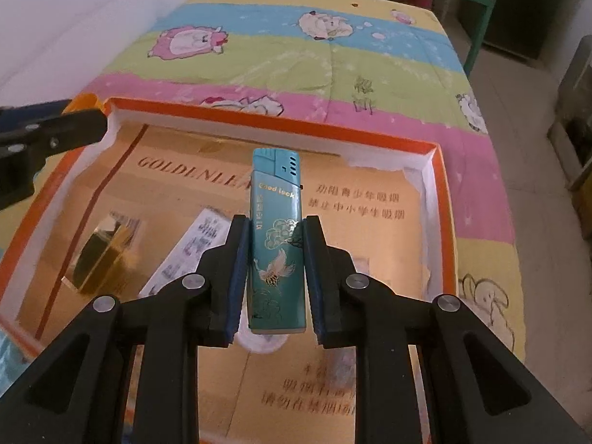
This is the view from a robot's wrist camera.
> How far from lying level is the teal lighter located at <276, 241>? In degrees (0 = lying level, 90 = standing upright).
9°
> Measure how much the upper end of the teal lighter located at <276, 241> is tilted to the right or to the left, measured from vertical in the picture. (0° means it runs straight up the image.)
0°
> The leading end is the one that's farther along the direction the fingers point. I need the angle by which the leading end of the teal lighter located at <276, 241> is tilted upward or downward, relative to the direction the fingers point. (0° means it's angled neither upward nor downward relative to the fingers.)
up by 42°
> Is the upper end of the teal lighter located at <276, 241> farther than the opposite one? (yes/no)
yes
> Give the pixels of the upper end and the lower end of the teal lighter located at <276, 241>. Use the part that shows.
<275, 148> and <276, 333>
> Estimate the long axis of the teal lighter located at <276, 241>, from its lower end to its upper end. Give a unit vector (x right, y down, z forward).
(-0.04, -0.95, 0.32)
